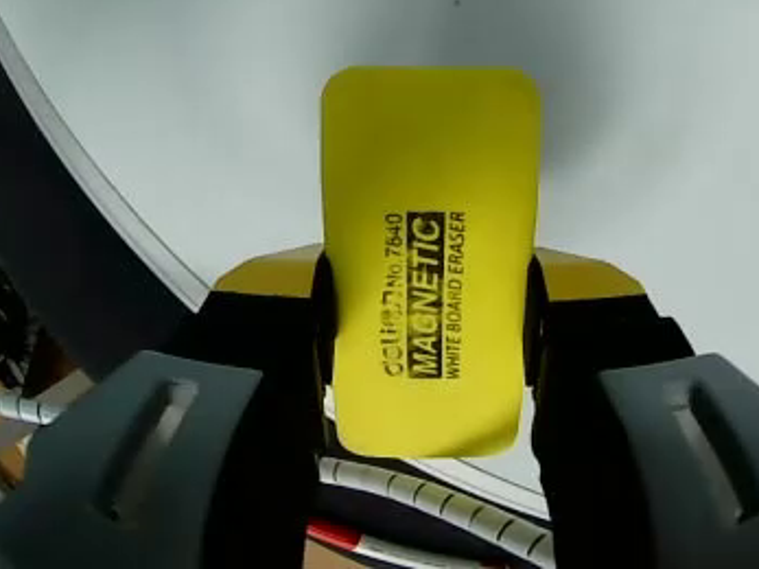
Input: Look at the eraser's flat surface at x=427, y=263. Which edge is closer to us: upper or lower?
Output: upper
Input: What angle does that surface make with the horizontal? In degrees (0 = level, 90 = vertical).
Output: 6 degrees
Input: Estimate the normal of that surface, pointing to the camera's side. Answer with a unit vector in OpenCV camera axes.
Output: (-0.09, 0.33, -0.94)
